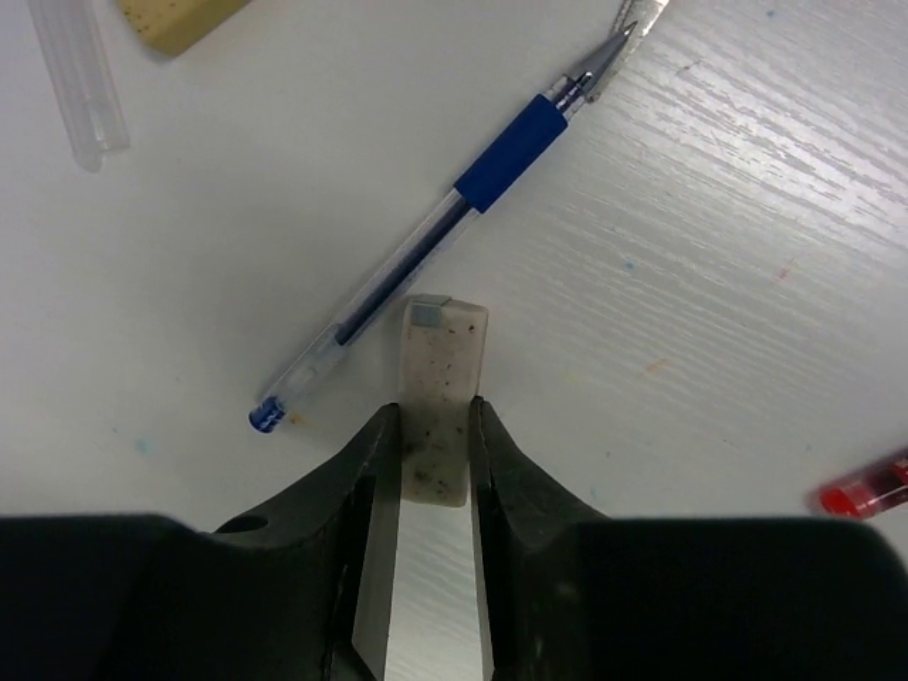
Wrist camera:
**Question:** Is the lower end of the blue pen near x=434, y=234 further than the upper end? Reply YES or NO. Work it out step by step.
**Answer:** Ends: lower x=254, y=426; upper x=635, y=22
Axis, upper to lower (right, down, forward): [-0.69, 0.68, 0.26]
Result: YES

